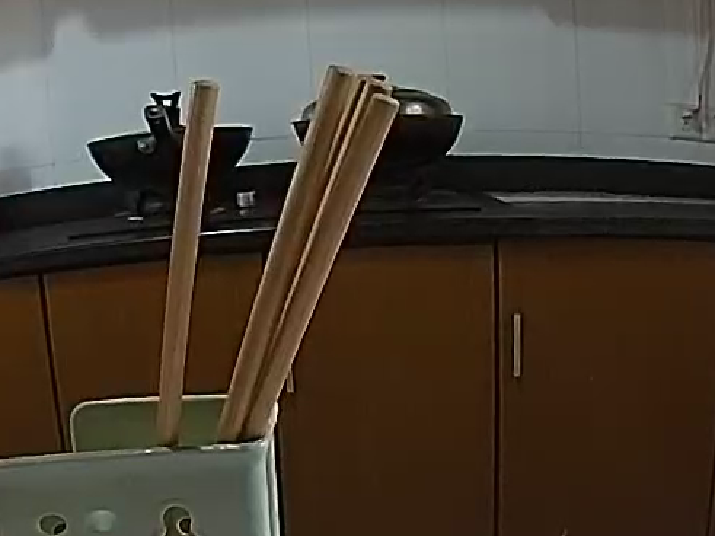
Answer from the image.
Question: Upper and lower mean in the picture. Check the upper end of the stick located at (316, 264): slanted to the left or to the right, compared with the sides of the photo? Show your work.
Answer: Ends: upper (385, 92); lower (251, 440)
Result: To the right.

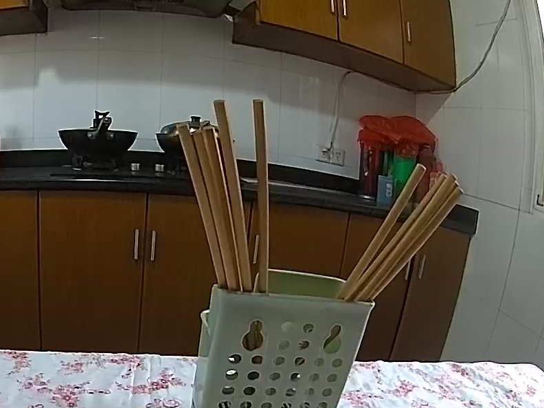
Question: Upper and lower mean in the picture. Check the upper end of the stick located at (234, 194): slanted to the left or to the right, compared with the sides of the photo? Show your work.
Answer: Ends: upper (218, 99); lower (246, 290)
Result: To the left.

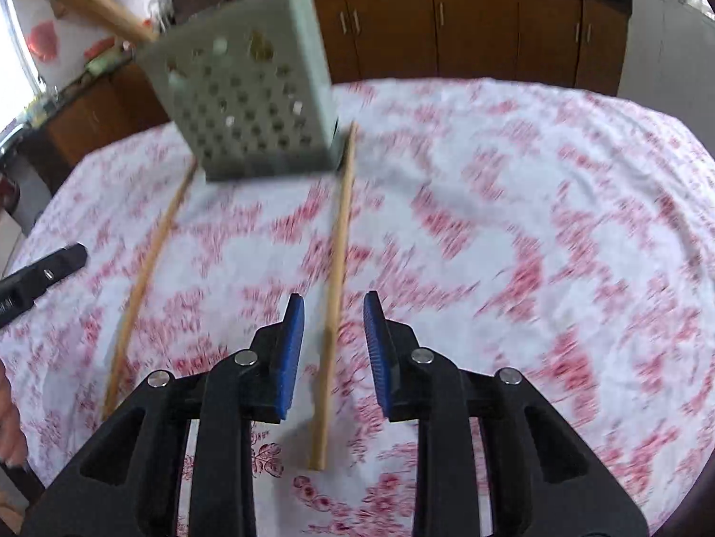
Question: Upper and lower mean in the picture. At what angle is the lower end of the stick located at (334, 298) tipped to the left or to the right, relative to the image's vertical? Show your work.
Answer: Ends: lower (314, 470); upper (353, 123)
Result: To the left by 6 degrees.

